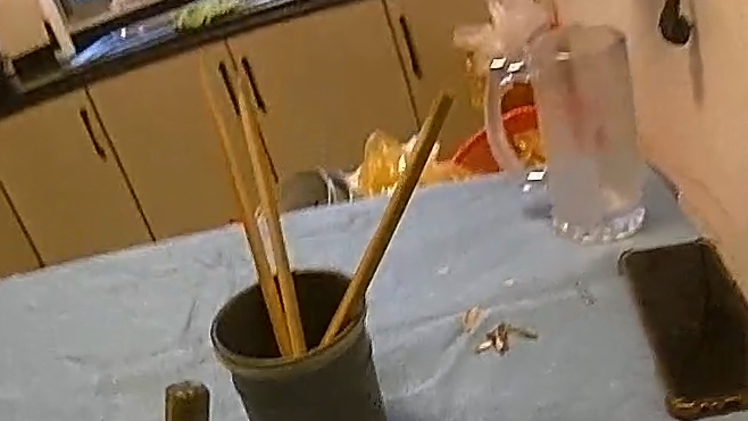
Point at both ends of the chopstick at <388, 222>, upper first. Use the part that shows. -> <447, 92> and <326, 350>
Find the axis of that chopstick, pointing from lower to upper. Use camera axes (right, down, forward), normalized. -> x=0.39, y=-0.83, z=-0.39
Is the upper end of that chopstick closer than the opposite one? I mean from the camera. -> yes
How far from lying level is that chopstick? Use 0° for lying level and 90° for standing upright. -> 55°
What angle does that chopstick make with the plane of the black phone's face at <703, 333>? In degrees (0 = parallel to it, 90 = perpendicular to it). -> 52°
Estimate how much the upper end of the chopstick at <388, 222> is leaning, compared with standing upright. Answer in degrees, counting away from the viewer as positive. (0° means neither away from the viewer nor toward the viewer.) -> -3
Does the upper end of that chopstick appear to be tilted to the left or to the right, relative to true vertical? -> to the right
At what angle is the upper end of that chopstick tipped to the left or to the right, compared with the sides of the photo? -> to the right by 25°
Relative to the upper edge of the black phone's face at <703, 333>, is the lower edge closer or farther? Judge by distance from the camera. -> closer
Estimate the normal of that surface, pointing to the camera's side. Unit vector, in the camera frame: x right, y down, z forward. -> x=-0.25, y=-0.86, z=-0.45
